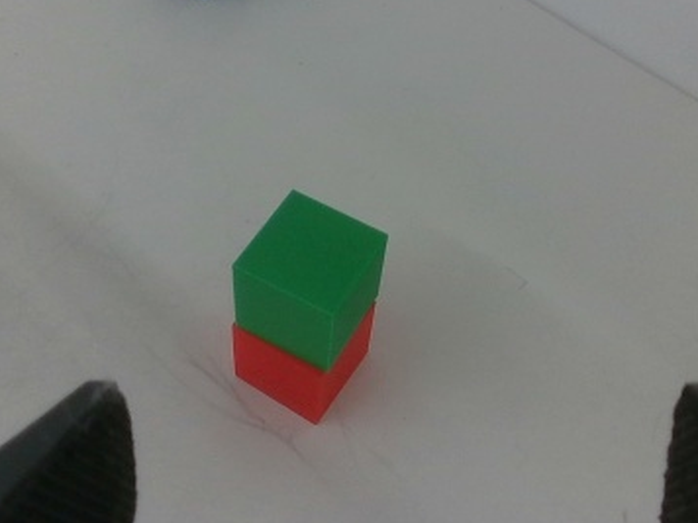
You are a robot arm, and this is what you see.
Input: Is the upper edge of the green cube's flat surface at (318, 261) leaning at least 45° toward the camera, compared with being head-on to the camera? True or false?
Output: false
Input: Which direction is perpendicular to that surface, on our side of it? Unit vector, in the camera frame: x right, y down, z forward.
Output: [0.11, -0.55, -0.83]
